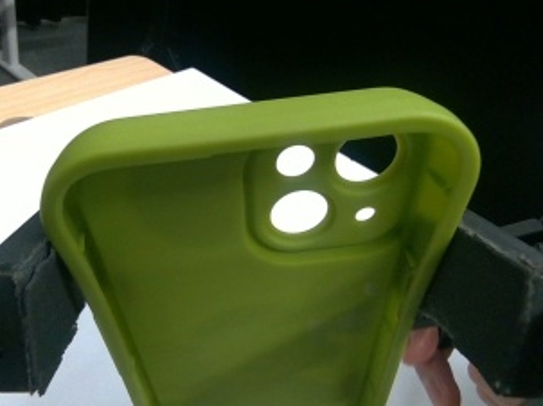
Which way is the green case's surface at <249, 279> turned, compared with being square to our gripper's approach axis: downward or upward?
down
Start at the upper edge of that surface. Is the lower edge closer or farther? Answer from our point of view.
farther
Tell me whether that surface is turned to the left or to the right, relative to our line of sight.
right
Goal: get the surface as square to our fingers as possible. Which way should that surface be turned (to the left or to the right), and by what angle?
turn it left by 6 deg
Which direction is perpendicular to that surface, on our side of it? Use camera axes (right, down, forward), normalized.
x=0.22, y=0.53, z=-0.82
